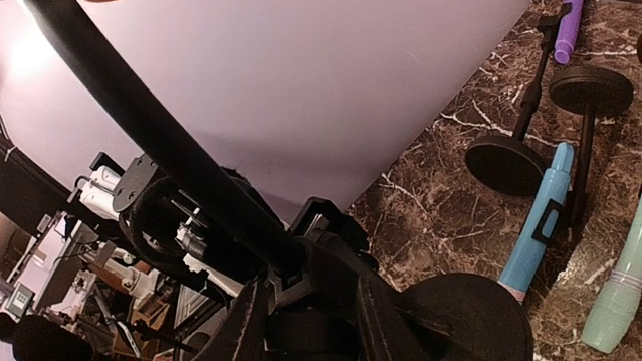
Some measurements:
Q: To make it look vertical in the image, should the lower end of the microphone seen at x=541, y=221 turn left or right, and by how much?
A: turn it 22° right
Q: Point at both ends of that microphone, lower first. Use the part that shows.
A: x=507, y=296 and x=567, y=143
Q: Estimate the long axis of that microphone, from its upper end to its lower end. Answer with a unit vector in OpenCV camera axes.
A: [-0.45, 0.89, 0.02]
